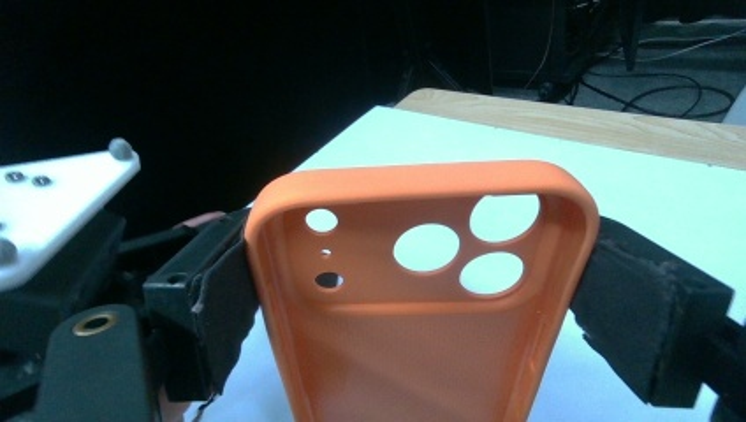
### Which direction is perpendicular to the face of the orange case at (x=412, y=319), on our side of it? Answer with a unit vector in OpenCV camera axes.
(-0.02, 0.42, -0.91)

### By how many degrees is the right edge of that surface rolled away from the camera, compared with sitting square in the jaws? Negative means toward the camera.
-1

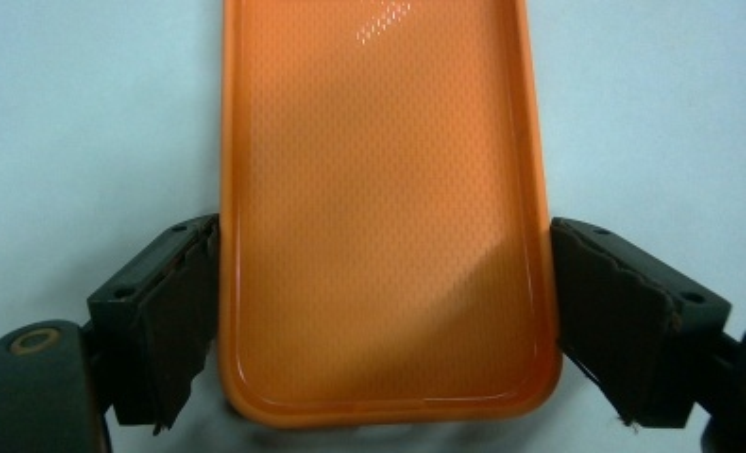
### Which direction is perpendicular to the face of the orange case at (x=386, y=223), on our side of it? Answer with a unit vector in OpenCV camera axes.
(0.05, -0.16, -0.99)

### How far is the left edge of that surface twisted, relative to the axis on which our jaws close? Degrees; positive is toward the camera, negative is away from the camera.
-1

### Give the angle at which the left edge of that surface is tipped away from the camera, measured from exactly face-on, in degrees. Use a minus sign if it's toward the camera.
-5

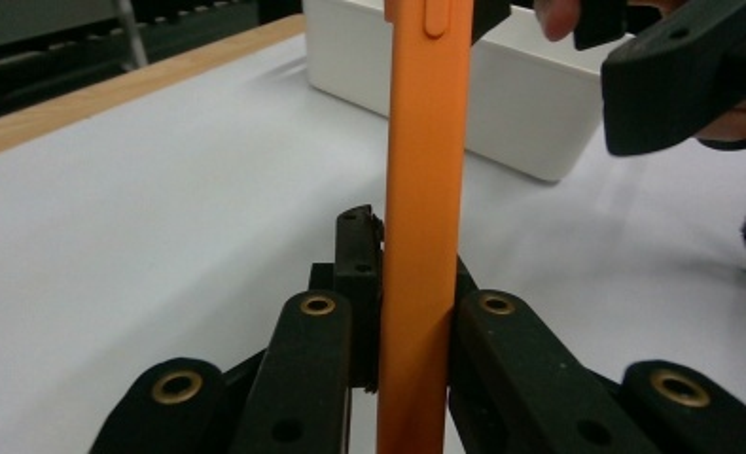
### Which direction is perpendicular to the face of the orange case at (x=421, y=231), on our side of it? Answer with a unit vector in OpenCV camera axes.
(0.06, 0.16, -0.98)

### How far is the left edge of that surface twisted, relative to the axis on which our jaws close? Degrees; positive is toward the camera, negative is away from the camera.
0

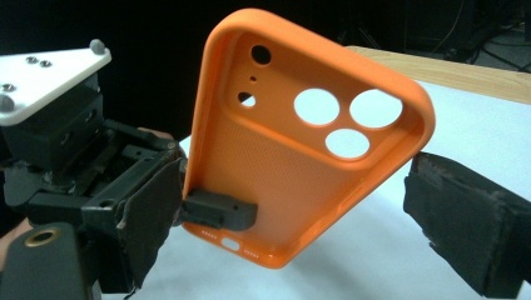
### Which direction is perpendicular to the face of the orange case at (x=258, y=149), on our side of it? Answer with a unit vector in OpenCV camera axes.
(-0.29, 0.63, -0.72)

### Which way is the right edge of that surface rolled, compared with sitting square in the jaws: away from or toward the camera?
Toward.

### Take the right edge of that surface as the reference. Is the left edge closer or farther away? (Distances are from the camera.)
Farther away.

